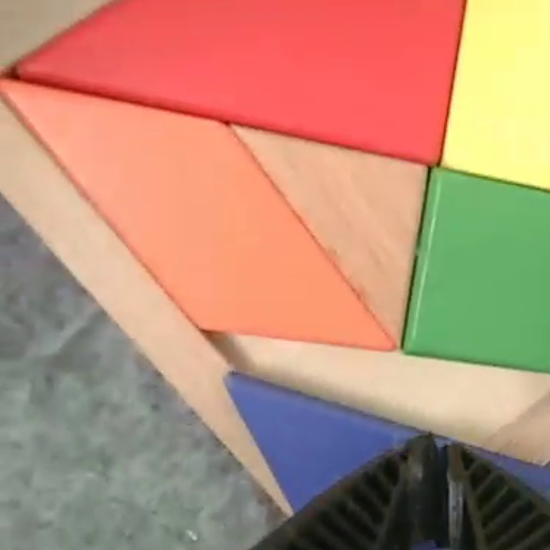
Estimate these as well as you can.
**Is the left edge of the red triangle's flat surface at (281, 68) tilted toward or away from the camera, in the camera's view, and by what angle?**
2° toward

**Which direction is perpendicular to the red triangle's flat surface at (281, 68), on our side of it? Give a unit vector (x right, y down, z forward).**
(0.00, 0.00, -1.00)

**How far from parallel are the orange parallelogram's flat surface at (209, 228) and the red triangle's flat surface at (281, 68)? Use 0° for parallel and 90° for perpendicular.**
2°

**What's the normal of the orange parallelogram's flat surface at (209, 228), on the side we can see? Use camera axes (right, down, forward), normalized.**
(-0.02, 0.01, -1.00)

